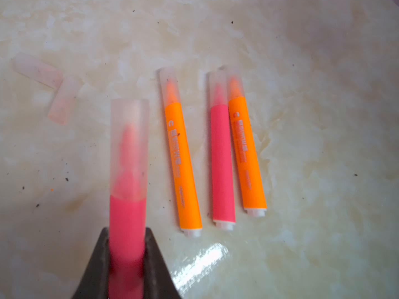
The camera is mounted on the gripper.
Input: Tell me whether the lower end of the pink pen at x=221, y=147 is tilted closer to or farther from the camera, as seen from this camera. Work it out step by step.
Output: Ends: lower x=225, y=230; upper x=217, y=70
Axis, upper to lower (right, down, forward): x=-0.01, y=0.95, z=-0.32
Result: Closer to the camera
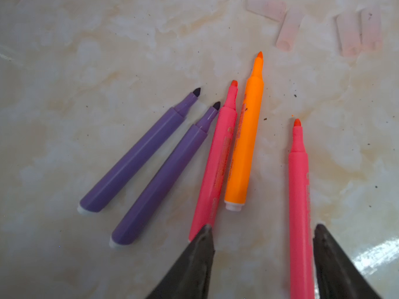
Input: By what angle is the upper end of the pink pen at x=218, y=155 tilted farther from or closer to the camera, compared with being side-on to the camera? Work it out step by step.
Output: Ends: upper x=235, y=80; lower x=198, y=242
Axis, lower to upper (right, down, forward): x=0.24, y=-0.97, z=0.09
Result: 5° farther from the camera
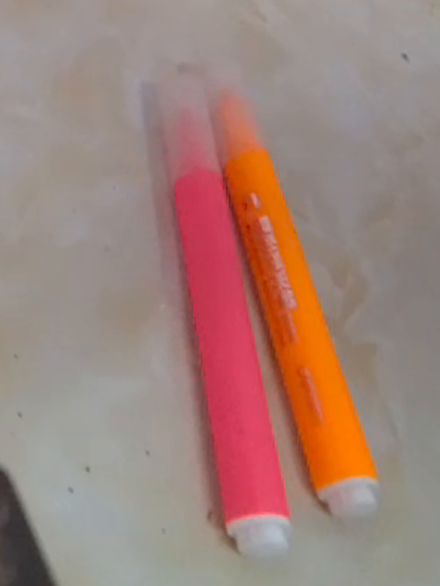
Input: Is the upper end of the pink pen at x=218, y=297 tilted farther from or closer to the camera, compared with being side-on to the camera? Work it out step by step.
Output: Ends: upper x=178, y=72; lower x=264, y=557
Axis, lower to upper (right, down, forward): x=-0.13, y=-0.87, z=0.48
Result: Farther from the camera
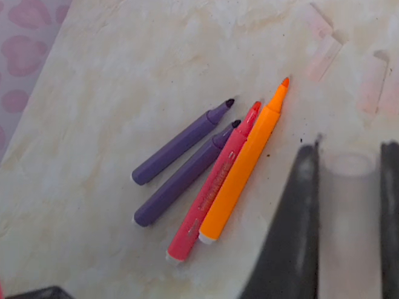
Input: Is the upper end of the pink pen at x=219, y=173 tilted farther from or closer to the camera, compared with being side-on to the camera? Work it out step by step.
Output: Ends: upper x=259, y=101; lower x=172, y=259
Axis, lower to upper (right, down, forward): x=0.49, y=-0.83, z=-0.25
Result: Closer to the camera
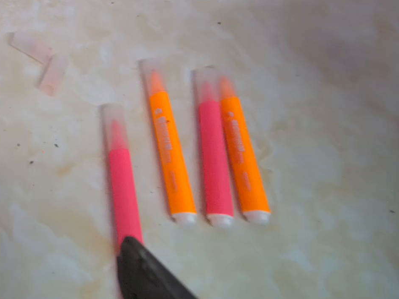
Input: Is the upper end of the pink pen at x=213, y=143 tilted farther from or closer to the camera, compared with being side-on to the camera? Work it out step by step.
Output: Ends: upper x=205, y=67; lower x=221, y=227
Axis, lower to upper (right, down, forward): x=-0.01, y=-0.86, z=0.51
Result: Farther from the camera
